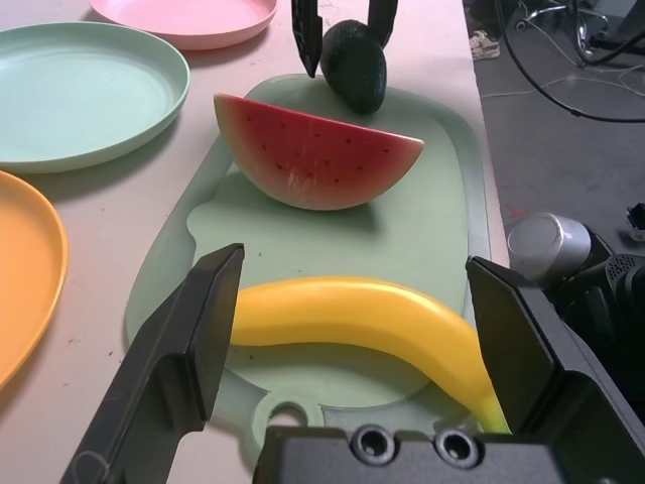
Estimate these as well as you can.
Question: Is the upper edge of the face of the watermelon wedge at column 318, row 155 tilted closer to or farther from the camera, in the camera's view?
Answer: Closer

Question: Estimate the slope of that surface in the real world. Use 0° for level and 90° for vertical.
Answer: 73°

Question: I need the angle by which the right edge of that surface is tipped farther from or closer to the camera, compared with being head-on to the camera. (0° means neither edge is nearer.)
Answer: Closer by 6°

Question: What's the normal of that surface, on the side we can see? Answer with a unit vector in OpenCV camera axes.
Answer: (-0.09, 0.54, -0.83)

